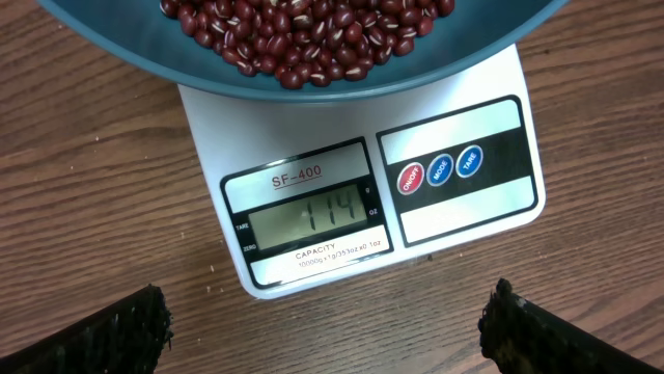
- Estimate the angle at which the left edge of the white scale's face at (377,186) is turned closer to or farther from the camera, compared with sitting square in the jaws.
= closer to the camera by 4 deg
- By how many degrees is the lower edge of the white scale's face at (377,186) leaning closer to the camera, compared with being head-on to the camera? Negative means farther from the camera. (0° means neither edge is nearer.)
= -8
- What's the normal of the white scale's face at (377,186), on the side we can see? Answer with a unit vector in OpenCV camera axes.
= [0.06, 0.13, -0.99]
